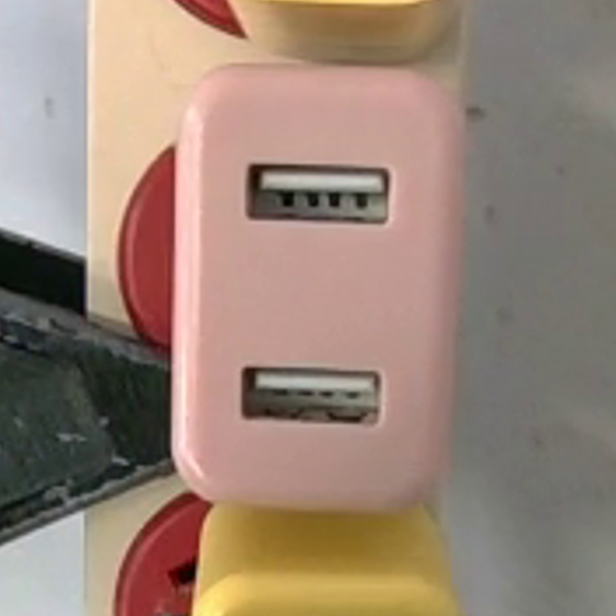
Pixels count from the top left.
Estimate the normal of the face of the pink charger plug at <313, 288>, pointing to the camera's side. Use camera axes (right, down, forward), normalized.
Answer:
(-0.04, 0.05, -1.00)
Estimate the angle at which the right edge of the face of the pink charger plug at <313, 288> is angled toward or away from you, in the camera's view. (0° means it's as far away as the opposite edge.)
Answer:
toward by 2°
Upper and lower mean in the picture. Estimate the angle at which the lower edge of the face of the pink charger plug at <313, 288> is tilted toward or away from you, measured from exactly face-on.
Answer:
away by 2°
